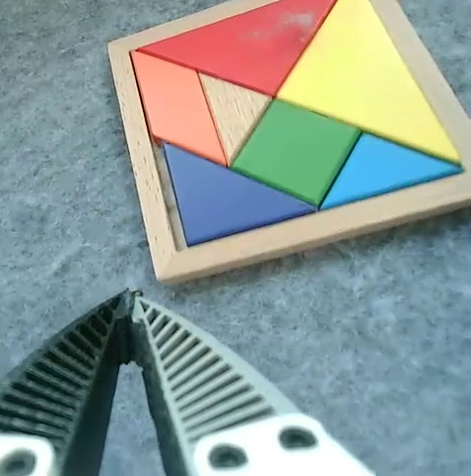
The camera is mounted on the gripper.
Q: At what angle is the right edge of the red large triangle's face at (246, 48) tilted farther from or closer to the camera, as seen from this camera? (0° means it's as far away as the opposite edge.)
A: Closer to the camera by 7°.
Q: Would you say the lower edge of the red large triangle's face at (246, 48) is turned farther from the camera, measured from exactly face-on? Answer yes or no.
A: No.
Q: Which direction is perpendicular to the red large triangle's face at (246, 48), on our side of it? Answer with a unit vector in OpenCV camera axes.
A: x=-0.08, y=-0.37, z=-0.93
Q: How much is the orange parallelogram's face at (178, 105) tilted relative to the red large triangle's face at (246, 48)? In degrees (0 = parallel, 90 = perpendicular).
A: 2°.
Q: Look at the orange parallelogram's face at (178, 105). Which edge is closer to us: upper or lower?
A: The lower edge.
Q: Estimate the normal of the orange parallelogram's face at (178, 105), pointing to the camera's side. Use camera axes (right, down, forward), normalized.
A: x=-0.04, y=-0.37, z=-0.93
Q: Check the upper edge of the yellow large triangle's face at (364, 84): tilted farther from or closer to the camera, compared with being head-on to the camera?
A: Farther from the camera.
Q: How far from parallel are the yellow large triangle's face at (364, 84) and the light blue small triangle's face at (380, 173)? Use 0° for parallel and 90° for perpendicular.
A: 1°.
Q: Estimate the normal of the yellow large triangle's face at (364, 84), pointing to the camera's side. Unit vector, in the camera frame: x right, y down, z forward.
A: x=-0.06, y=-0.36, z=-0.93
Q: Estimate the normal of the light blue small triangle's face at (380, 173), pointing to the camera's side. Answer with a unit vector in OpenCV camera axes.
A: x=-0.07, y=-0.35, z=-0.94
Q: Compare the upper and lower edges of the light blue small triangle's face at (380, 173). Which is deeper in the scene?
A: The upper edge.
